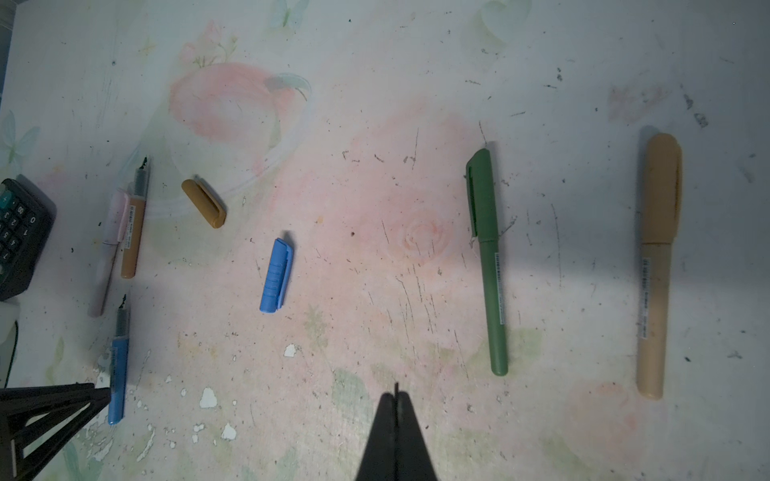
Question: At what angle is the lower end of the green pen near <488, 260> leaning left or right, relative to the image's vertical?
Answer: 6 deg right.

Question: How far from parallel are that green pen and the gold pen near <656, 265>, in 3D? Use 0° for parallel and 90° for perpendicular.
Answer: 11 deg.

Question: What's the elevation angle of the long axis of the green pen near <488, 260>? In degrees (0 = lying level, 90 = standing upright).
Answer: 0 deg.

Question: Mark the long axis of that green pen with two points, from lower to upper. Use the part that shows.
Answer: <501, 375> and <476, 150>

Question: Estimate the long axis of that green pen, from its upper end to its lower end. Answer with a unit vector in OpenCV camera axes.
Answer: x=0.08, y=0.99, z=-0.14

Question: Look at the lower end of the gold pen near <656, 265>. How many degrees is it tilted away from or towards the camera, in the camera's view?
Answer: 4 deg towards the camera.

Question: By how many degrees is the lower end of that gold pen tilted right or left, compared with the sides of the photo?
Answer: 4 deg left.

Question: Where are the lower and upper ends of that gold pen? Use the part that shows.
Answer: <647, 397> and <665, 132>

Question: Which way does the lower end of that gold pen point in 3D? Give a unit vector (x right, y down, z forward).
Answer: x=-0.10, y=0.99, z=-0.07

